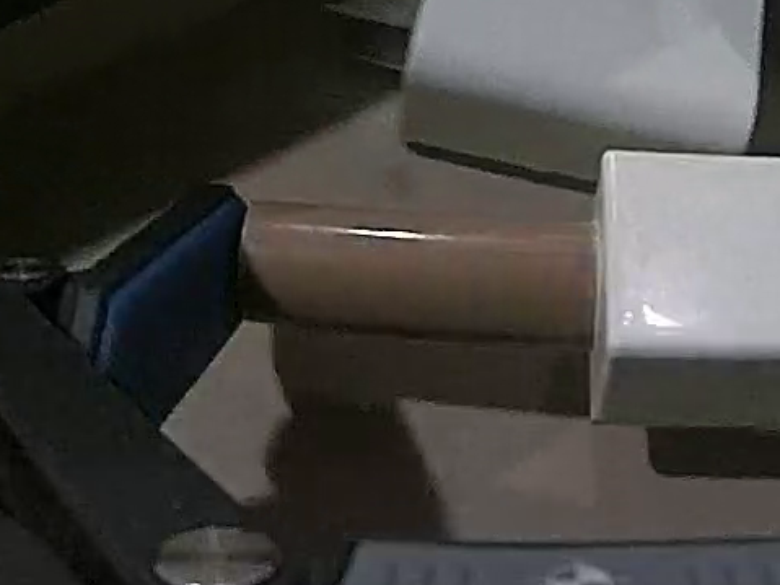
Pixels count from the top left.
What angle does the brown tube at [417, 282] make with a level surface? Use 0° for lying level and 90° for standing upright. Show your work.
Ends: left [239, 263]; right [596, 296]
Axis, right to left (right, down, forward): [-1.00, -0.09, 0.02]
Up: [0.07, -0.30, -0.95]
Result: 4°
